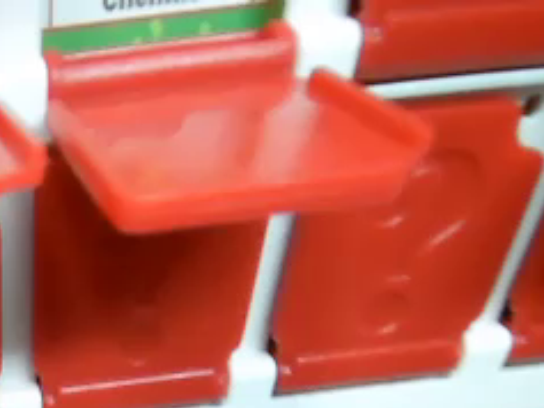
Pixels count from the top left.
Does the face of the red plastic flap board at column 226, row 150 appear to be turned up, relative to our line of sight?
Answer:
Yes
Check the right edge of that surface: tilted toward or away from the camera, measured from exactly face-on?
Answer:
Away
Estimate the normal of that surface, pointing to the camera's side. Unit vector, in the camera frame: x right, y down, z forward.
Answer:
[0.14, -0.92, -0.37]
